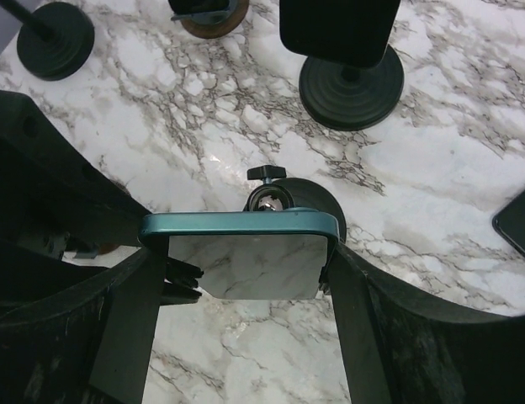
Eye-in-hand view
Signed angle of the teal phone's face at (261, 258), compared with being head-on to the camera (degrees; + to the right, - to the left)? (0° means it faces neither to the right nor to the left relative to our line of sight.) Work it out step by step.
Normal (right, down, forward): x=-0.02, y=0.90, z=-0.44
Result: -4
